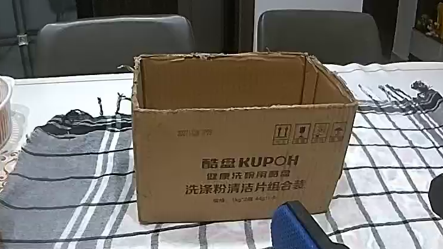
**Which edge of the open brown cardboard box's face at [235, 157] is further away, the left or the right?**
right

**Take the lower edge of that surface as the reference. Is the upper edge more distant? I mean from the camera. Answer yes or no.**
no

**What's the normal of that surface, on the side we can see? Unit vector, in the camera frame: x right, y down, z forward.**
(0.14, 0.52, -0.84)

